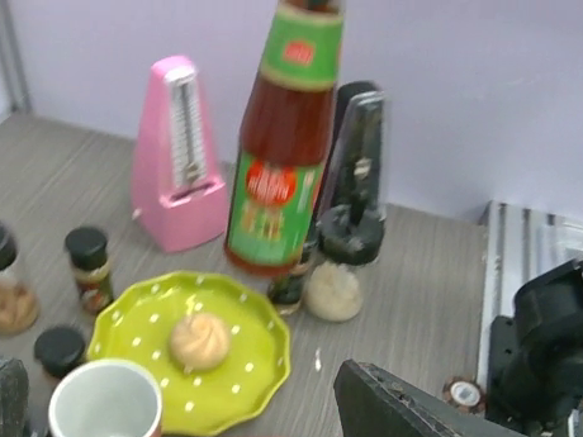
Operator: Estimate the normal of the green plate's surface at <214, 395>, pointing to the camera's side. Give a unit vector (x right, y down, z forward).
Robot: [0.13, -0.76, -0.64]
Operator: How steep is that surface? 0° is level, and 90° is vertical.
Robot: 1 degree
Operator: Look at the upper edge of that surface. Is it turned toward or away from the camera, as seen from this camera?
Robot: Away from the camera
